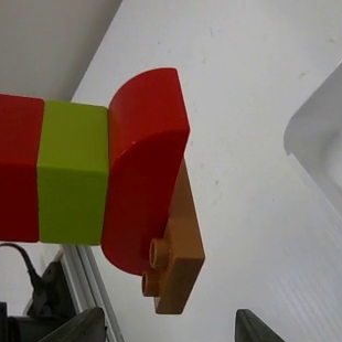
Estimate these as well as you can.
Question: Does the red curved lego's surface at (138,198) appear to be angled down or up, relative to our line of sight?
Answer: Down

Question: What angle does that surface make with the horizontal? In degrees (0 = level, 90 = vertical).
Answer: 76 deg

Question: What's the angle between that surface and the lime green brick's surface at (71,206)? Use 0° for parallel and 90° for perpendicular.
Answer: 0 deg

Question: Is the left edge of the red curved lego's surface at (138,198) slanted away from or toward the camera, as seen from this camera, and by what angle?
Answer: Toward by 4 deg

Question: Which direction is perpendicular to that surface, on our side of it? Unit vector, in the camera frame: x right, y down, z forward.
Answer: [0.11, 0.60, -0.79]

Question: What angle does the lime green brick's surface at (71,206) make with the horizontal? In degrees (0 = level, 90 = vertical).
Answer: 76 deg

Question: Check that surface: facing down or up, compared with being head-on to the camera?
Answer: Down

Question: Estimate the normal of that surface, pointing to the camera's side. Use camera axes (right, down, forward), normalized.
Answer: [0.12, 0.60, -0.79]

